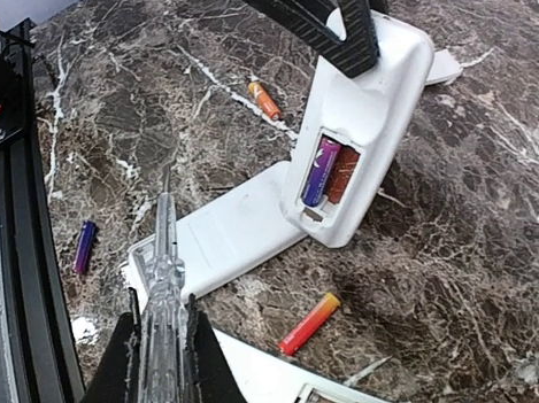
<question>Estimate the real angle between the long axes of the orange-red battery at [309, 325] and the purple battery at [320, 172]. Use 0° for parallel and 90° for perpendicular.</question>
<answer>60 degrees</answer>
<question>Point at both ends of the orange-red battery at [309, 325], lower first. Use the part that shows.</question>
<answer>[283, 352] and [335, 296]</answer>
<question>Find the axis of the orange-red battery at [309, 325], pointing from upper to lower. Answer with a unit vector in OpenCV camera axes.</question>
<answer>[-0.67, 0.70, -0.24]</answer>
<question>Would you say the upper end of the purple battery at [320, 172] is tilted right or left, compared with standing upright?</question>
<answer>Right</answer>
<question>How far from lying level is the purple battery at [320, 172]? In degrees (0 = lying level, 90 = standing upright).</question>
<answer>61 degrees</answer>
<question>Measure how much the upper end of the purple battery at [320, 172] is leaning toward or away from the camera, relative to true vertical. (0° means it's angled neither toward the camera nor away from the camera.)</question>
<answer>19 degrees away from the camera</answer>
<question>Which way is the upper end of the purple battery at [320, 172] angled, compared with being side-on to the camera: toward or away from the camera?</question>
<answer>Toward the camera</answer>
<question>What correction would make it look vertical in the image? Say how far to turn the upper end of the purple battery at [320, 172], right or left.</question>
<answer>Turn it 21 degrees left</answer>
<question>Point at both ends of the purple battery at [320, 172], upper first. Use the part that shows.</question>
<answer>[332, 139] and [307, 205]</answer>
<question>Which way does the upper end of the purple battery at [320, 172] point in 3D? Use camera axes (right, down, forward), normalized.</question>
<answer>[0.23, -0.71, -0.66]</answer>
